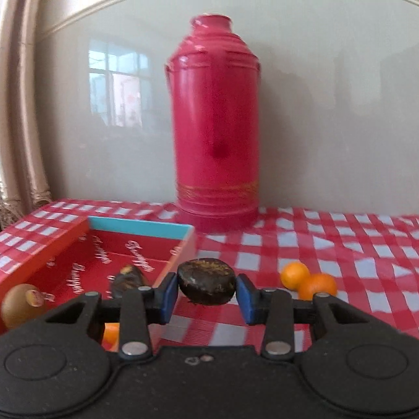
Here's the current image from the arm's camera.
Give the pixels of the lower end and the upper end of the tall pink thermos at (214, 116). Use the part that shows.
(221, 221) and (205, 14)
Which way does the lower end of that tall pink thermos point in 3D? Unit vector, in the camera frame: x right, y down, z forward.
[0.08, 0.92, 0.39]
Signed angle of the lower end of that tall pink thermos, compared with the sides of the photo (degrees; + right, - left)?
5
